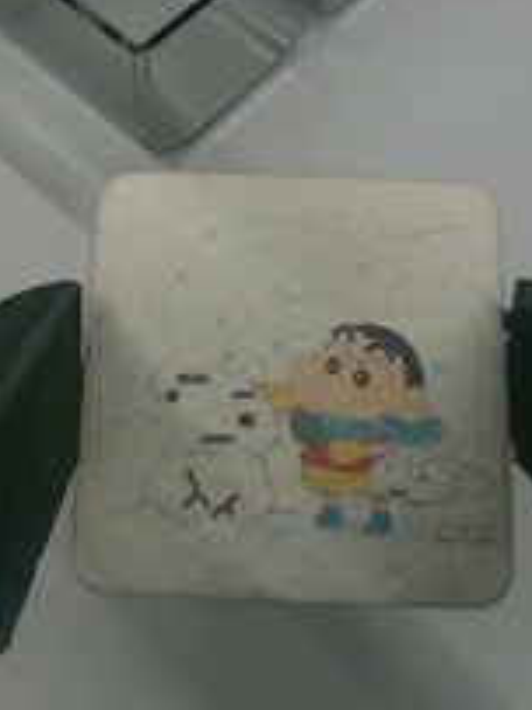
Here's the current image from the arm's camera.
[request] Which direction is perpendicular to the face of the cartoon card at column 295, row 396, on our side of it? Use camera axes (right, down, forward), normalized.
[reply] (0.00, -0.18, -0.98)
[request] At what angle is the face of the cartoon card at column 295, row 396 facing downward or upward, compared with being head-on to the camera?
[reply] 7° up
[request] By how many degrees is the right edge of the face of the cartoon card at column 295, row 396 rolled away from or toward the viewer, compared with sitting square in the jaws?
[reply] 3° toward
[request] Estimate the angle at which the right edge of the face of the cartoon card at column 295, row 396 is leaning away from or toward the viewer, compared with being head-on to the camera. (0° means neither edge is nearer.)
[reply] 2° away
